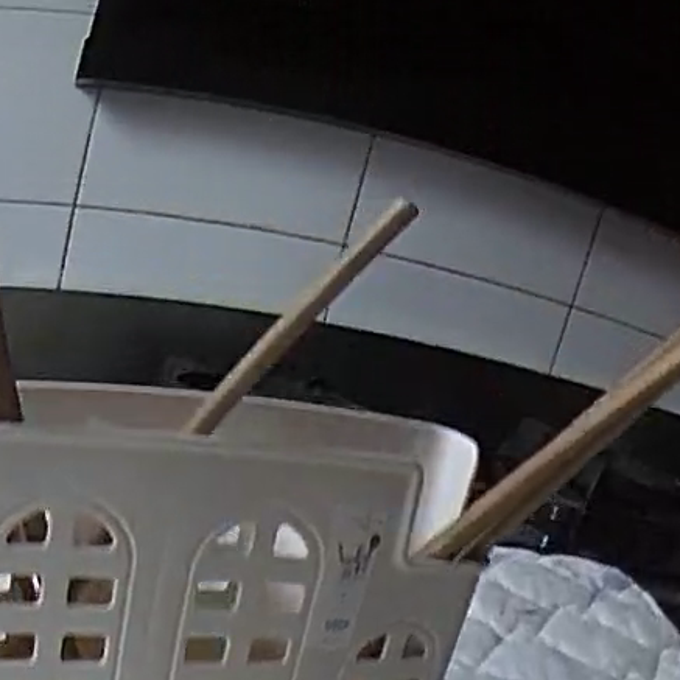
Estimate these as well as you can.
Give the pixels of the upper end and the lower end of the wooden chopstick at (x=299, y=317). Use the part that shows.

(x=413, y=204) and (x=190, y=437)

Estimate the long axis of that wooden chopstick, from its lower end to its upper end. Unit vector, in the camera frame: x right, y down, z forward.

[0.67, -0.73, -0.11]

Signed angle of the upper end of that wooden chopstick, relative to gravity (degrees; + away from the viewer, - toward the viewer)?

-3

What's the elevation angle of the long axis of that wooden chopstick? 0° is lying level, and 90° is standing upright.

61 degrees

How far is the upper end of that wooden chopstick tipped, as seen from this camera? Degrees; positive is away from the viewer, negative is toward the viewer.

-7

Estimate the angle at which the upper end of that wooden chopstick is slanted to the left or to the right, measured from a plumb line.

right by 29 degrees

